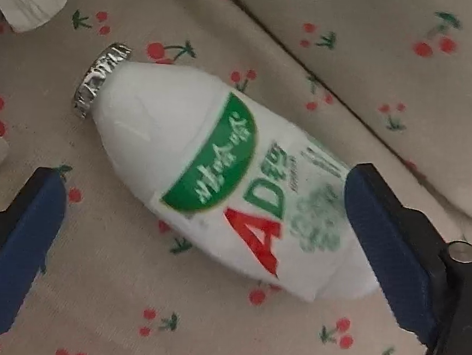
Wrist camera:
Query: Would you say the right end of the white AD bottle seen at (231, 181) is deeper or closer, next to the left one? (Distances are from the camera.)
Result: Deeper.
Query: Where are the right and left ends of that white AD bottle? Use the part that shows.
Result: (372, 292) and (97, 58)
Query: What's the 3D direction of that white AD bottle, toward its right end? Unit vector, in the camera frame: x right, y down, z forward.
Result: x=0.74, y=0.64, z=0.22
